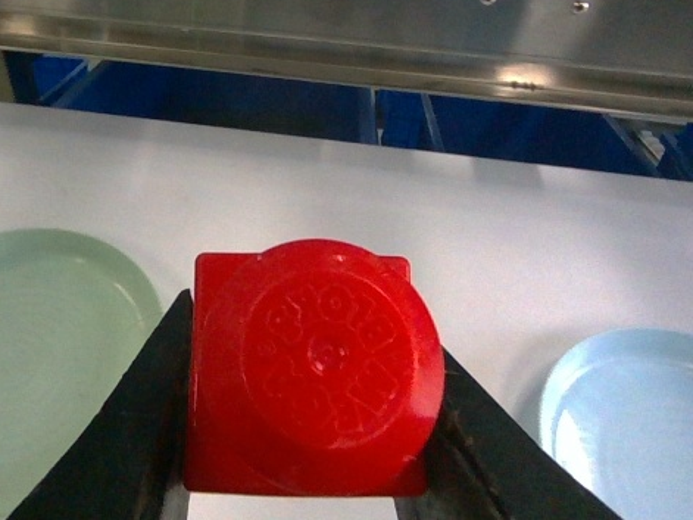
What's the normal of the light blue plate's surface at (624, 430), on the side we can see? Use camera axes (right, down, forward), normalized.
[0.19, -0.62, -0.76]
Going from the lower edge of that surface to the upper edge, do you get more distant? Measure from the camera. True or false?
True.
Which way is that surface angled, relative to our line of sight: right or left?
Right.
